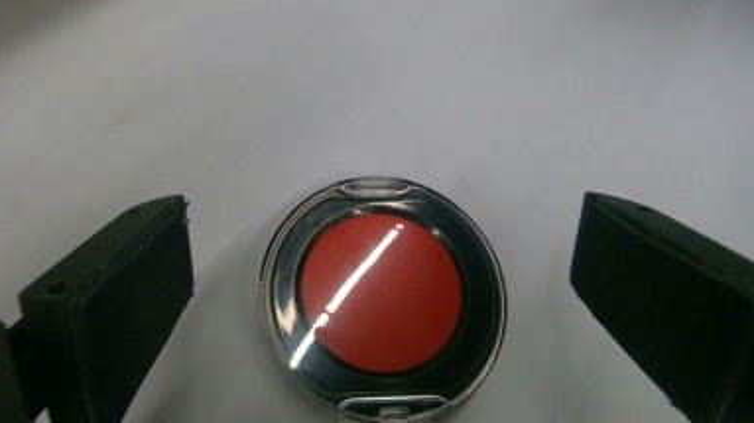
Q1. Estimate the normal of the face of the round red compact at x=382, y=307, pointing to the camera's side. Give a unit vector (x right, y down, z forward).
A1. (0.14, -0.42, -0.90)

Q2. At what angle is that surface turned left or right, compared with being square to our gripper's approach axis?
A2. Right by 4 degrees.

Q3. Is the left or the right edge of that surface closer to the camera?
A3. Left.

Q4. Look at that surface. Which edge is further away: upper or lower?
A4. Upper.

